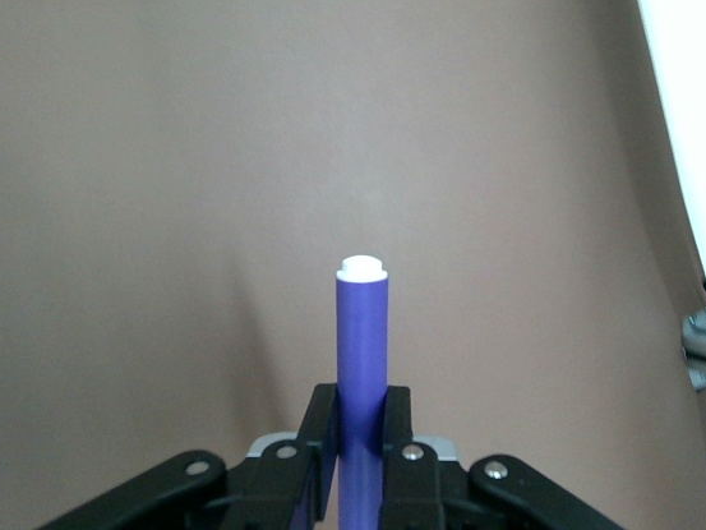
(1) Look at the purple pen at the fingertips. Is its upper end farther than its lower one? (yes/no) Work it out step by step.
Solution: Ends: upper x=364, y=256; lower x=359, y=529
Axis, lower to upper (right, down, forward): x=0.02, y=-0.99, z=-0.15
Result: No.
